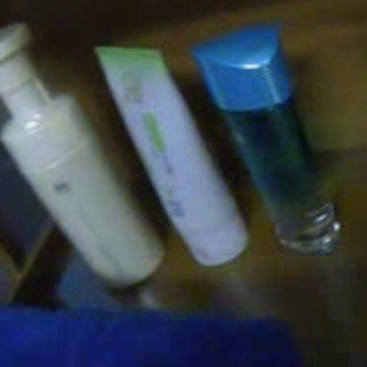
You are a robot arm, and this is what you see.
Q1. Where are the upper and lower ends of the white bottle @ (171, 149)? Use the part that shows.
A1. (118, 39) and (231, 259)

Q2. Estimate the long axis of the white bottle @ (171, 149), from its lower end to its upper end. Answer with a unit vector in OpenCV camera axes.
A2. x=-0.40, y=-0.81, z=-0.44

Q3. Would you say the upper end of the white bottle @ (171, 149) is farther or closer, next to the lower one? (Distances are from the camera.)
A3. Closer

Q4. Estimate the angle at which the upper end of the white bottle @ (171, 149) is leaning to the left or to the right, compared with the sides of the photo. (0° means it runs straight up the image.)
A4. To the left by 27°

